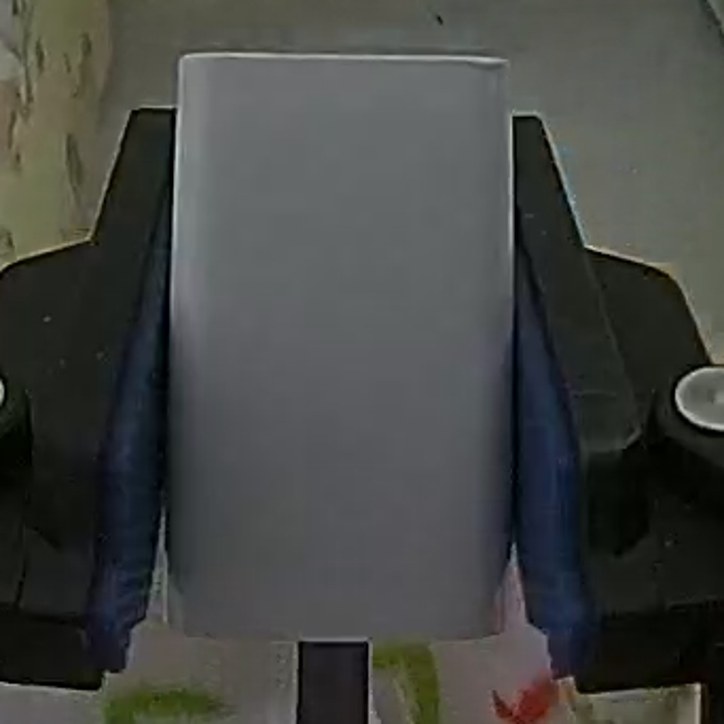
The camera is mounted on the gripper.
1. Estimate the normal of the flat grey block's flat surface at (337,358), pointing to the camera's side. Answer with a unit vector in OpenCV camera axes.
x=0.03, y=0.05, z=-1.00
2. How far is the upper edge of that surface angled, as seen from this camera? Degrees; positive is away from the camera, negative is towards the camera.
-3
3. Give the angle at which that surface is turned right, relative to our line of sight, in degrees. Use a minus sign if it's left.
1
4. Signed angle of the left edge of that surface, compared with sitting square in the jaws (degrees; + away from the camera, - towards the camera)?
1
